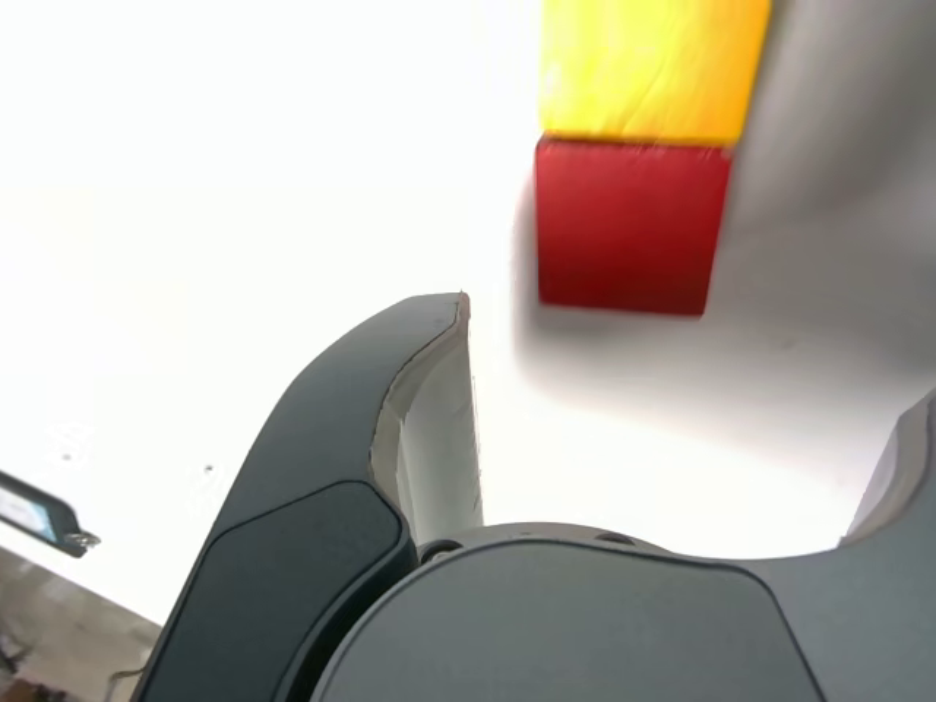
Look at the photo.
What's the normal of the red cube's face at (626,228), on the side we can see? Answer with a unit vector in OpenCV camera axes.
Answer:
[-0.31, 0.54, -0.79]
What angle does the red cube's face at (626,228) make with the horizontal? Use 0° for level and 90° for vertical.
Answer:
1 degree
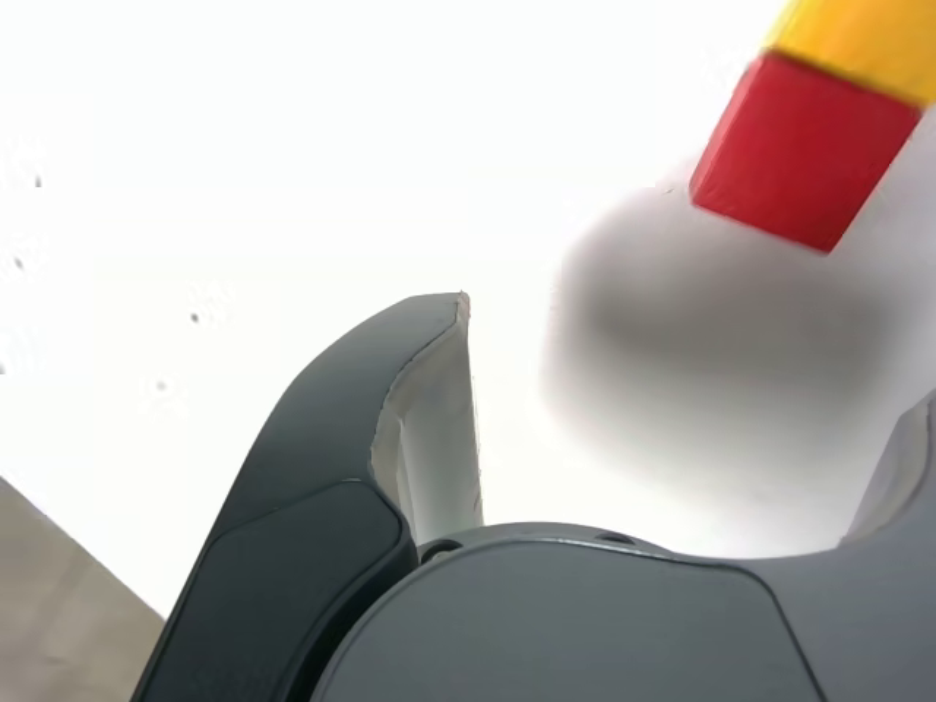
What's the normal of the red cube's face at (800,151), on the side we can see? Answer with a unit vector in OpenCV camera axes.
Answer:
[-0.32, 0.39, -0.87]
